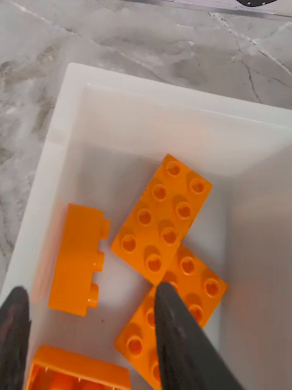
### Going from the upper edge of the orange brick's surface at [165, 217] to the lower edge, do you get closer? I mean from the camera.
yep

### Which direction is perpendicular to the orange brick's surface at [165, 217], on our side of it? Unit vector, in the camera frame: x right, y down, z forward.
[0.13, -0.20, -0.97]

